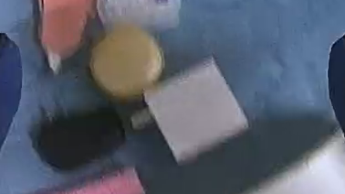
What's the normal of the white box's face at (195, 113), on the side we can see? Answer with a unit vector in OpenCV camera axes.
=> (-0.02, -0.17, -0.99)
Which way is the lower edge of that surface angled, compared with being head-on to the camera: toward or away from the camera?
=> toward the camera
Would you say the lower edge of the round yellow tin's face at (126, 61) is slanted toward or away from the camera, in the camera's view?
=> toward the camera
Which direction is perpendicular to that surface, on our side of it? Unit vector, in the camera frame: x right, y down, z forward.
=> (-0.04, -0.15, -0.99)
